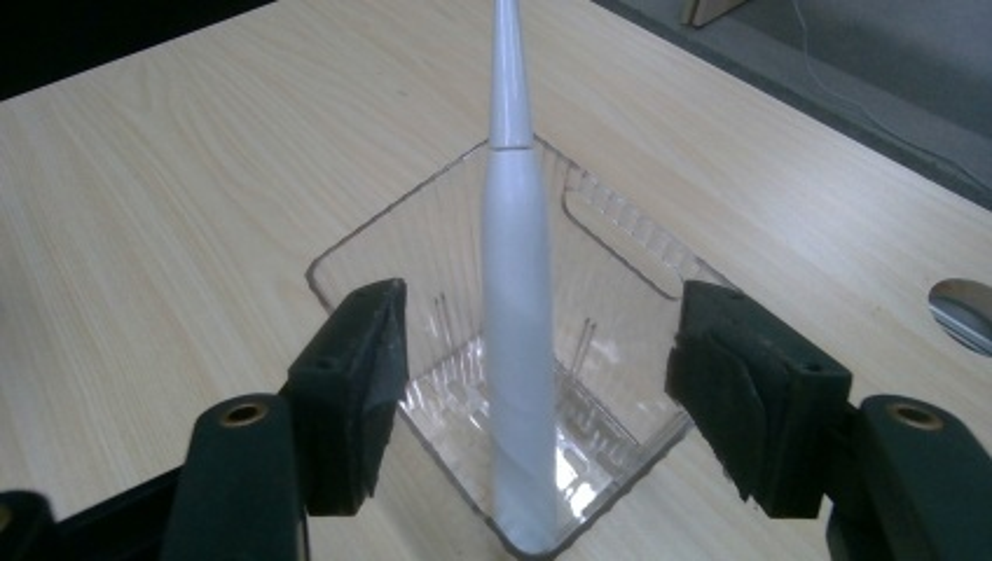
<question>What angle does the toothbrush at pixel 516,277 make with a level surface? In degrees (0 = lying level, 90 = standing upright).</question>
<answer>40 degrees.</answer>
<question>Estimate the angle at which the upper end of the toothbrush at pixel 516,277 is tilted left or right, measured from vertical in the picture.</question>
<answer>Left by 2 degrees.</answer>
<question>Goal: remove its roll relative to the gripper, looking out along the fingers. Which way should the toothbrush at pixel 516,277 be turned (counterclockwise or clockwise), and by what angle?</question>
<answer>Turn it clockwise by 3 degrees.</answer>
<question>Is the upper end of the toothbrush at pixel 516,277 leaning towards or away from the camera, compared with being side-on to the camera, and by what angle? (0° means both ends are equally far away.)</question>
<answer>Towards the camera by 8 degrees.</answer>
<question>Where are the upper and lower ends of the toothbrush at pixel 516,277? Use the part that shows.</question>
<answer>506,0 and 526,553</answer>
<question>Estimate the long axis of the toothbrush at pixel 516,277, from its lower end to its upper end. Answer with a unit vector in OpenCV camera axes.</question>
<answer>[-0.04, -0.99, -0.11]</answer>
